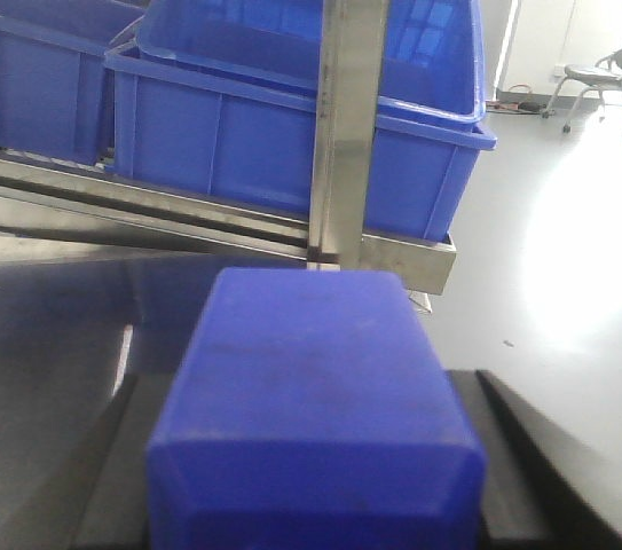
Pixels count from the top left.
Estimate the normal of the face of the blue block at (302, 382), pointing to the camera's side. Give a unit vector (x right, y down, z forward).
x=0.00, y=-0.91, z=-0.41
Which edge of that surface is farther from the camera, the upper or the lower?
Upper.
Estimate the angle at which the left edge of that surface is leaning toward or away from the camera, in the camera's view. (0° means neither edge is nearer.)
0 degrees.
